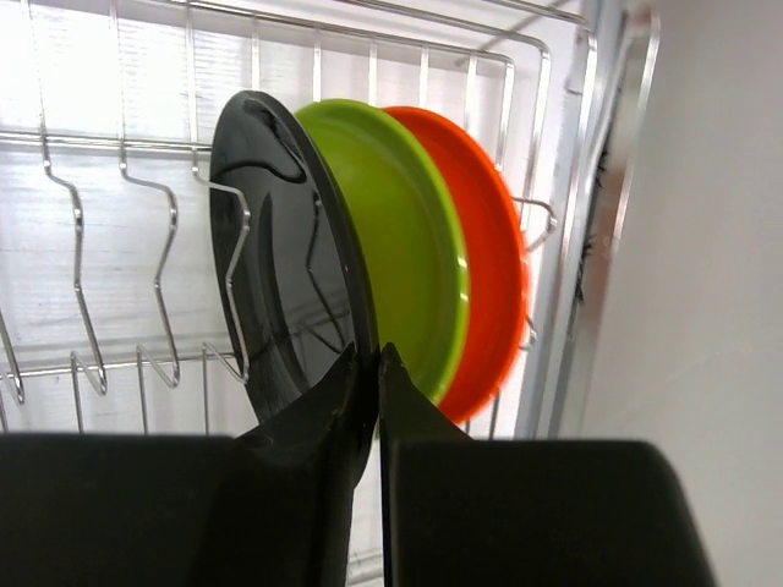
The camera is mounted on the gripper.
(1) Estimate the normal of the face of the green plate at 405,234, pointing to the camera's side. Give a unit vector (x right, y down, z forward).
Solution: x=-0.59, y=0.12, z=-0.80
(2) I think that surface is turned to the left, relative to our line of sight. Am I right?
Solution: Yes
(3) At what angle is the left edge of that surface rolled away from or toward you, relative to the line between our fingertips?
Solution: Away by 36 degrees
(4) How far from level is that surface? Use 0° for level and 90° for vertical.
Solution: 60 degrees
